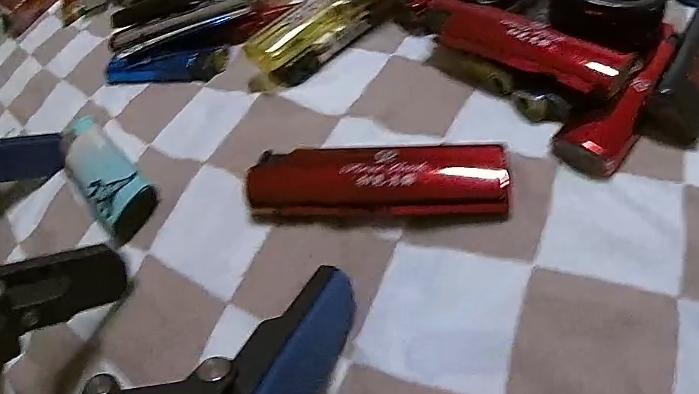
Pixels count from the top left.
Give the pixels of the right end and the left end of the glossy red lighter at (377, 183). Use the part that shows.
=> (509, 176) and (245, 188)
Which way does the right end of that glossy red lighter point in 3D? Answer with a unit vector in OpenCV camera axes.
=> x=0.96, y=-0.04, z=-0.28
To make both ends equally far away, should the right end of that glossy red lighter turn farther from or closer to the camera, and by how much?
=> Turn it farther from the camera by 14 degrees
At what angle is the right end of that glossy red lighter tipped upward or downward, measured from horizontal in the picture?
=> Upward by 3 degrees
